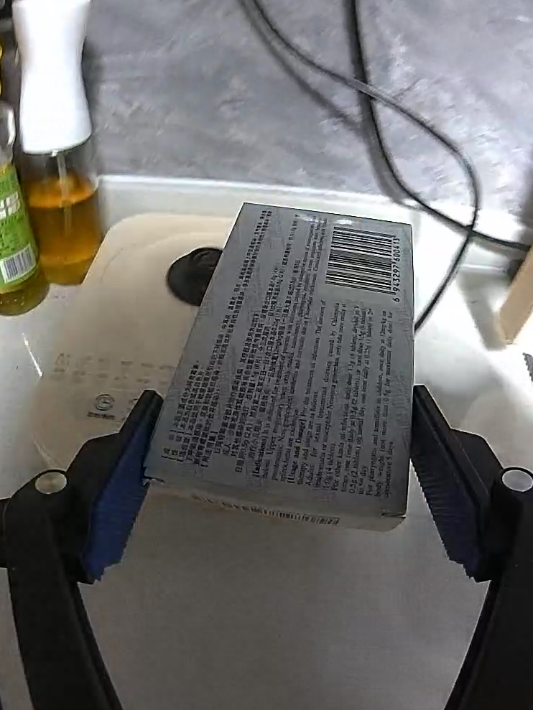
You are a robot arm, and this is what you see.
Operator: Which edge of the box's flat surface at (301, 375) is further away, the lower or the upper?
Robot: Upper.
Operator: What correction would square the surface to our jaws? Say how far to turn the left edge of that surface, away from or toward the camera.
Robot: Turn it 1 degree away from the camera.
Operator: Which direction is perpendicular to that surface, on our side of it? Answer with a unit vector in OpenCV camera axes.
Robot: x=0.00, y=-0.54, z=-0.84
